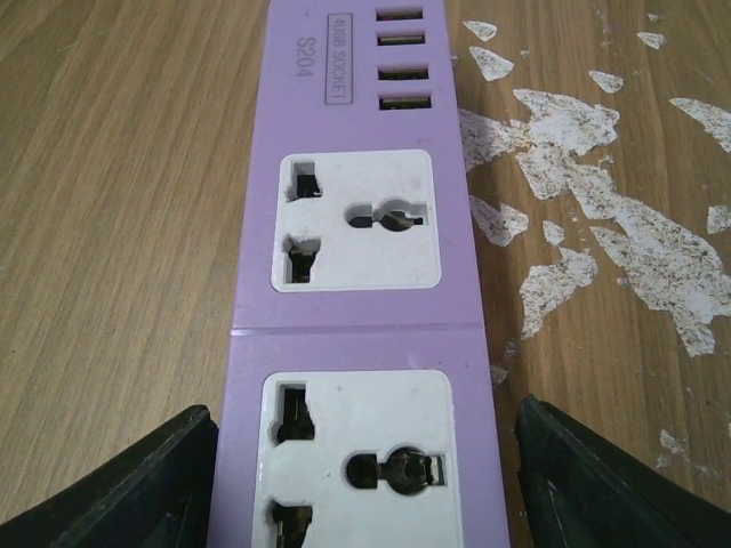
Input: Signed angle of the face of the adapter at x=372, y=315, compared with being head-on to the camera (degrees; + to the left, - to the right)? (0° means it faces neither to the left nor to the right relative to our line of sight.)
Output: 2
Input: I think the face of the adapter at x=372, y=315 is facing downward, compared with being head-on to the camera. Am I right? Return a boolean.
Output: False
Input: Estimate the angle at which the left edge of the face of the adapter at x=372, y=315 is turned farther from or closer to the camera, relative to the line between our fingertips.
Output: Farther from the camera by 2°.
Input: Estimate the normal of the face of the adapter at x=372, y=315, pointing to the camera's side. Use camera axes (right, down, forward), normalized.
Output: [-0.05, -0.40, -0.91]
